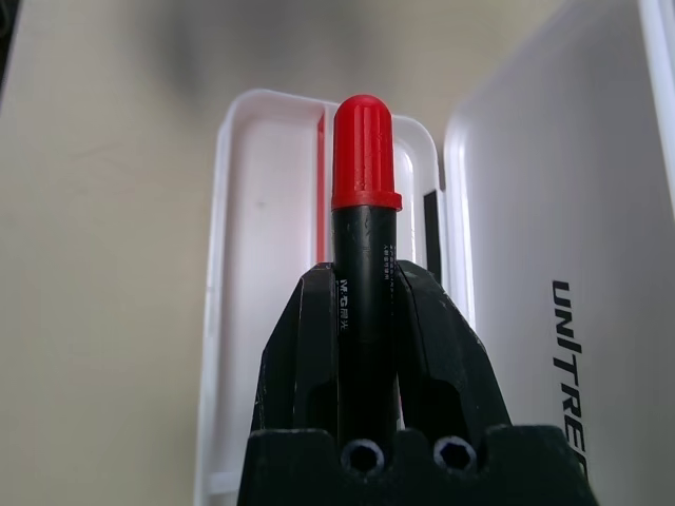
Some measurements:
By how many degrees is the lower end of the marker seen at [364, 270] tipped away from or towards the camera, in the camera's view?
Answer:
towards by 5°
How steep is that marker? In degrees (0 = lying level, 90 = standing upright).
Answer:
4°
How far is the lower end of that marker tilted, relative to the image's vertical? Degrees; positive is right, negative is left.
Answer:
2
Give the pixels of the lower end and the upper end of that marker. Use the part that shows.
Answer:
[369, 452] and [358, 95]
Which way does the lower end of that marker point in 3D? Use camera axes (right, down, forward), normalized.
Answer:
[0.02, 0.99, -0.12]
